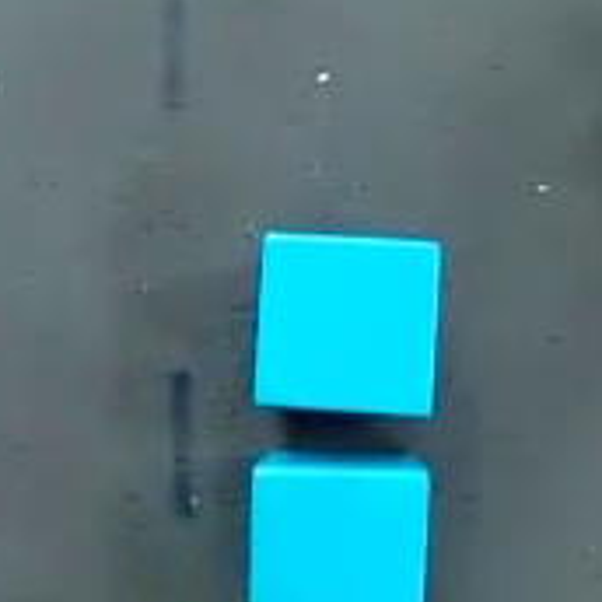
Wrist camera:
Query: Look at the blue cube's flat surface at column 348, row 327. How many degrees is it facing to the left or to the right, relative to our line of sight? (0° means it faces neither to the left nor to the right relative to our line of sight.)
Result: 0 degrees
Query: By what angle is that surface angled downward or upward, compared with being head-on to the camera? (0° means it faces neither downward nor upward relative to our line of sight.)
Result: 6 degrees up
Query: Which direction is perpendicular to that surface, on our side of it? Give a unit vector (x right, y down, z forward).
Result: [-0.07, -0.14, -0.99]
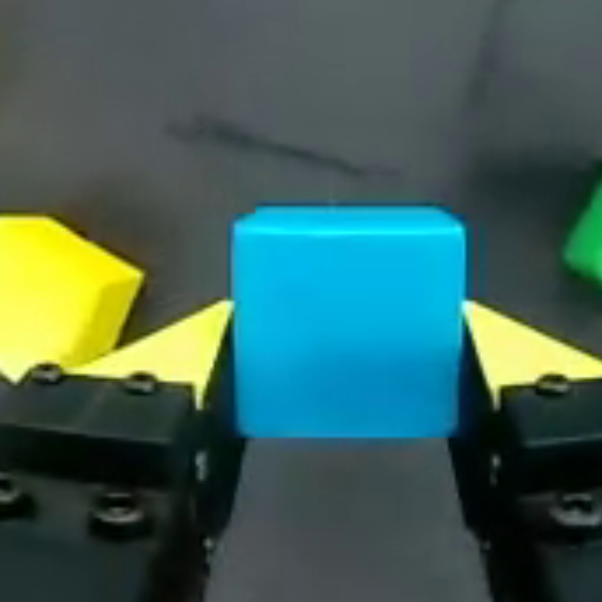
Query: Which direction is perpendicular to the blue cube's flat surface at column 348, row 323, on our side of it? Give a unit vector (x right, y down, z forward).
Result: [-0.08, 0.23, -0.97]
